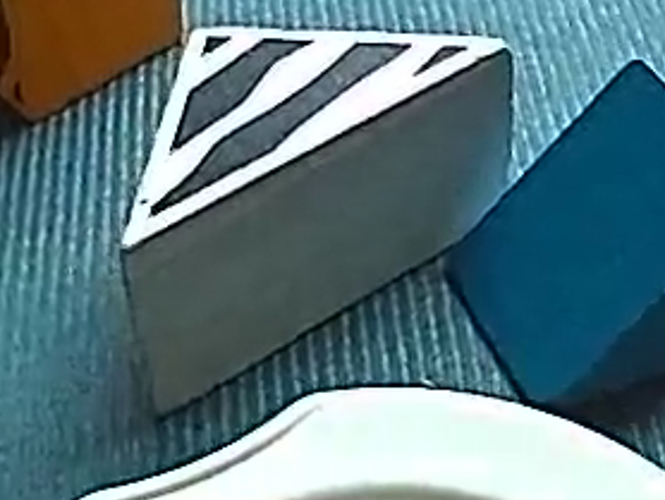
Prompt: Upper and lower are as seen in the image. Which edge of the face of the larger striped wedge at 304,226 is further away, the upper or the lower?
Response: lower

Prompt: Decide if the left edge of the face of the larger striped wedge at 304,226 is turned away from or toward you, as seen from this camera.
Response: toward

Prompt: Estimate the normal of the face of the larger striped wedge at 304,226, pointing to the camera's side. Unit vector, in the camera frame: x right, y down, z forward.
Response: [0.59, 0.53, -0.61]

